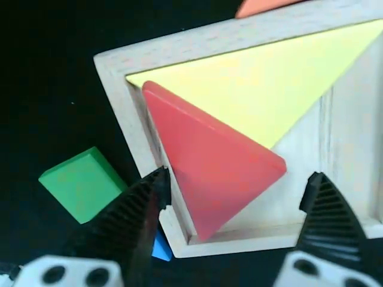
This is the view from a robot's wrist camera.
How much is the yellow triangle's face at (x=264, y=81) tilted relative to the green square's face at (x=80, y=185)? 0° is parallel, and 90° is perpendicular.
1°

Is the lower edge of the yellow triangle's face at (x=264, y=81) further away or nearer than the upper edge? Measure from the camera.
Further away

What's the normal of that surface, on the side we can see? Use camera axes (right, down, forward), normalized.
x=-0.03, y=0.49, z=-0.87

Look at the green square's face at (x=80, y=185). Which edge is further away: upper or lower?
The lower edge

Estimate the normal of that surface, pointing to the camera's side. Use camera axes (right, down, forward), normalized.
x=-0.03, y=0.48, z=-0.87

